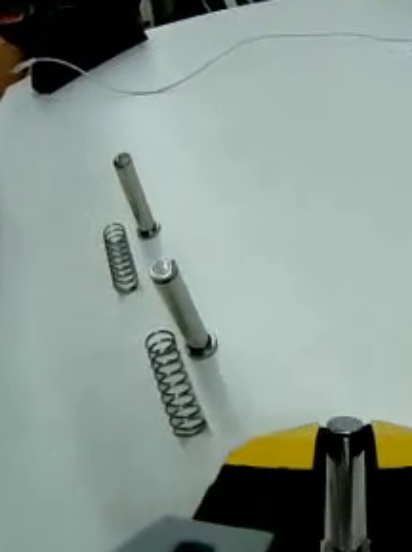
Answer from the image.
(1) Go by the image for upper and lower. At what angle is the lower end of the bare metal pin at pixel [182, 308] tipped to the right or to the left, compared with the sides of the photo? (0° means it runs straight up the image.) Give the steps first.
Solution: Ends: lower [208, 356]; upper [158, 260]
Result: To the right by 27 degrees
